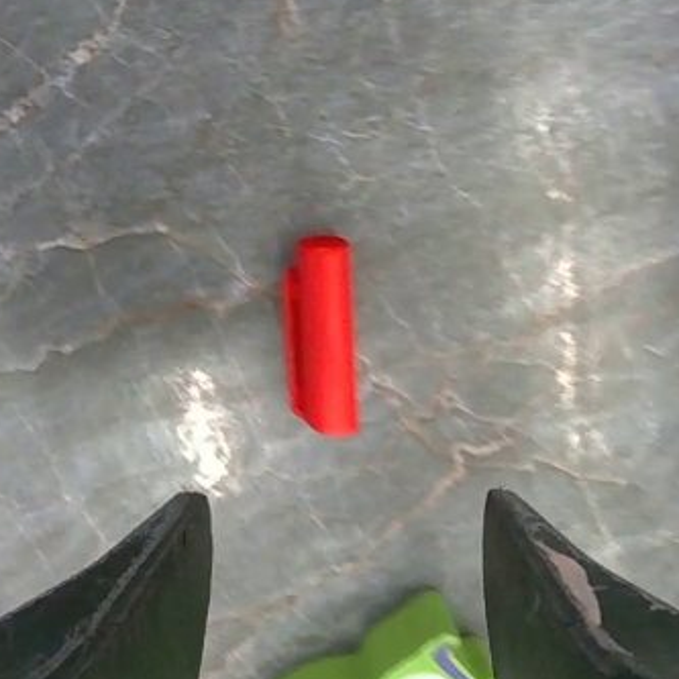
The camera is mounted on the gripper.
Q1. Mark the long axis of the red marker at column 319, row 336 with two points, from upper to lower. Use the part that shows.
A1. column 312, row 235 and column 326, row 436

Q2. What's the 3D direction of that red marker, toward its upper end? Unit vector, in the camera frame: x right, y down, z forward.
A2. (-0.06, -0.95, -0.30)

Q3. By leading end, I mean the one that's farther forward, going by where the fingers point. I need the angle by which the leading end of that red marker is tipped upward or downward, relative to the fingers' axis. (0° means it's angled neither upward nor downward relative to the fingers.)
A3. 61° upward.

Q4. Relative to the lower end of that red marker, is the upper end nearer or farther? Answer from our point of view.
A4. Nearer.

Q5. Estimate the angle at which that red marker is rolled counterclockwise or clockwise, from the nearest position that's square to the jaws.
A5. 3° counterclockwise.

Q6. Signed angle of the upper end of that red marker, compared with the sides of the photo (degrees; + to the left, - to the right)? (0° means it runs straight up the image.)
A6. 4

